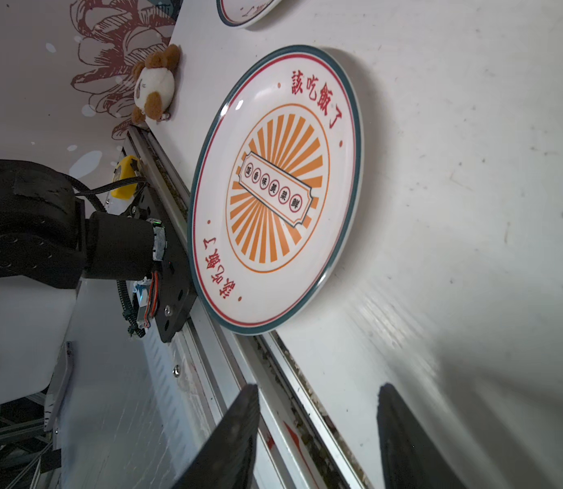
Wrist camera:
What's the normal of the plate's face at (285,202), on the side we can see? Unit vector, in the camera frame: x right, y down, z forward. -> (-0.73, -0.13, -0.67)
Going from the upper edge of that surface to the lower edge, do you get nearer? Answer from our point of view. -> Yes
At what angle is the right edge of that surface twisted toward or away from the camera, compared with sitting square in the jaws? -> Toward by 40 degrees
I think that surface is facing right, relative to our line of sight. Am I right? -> No
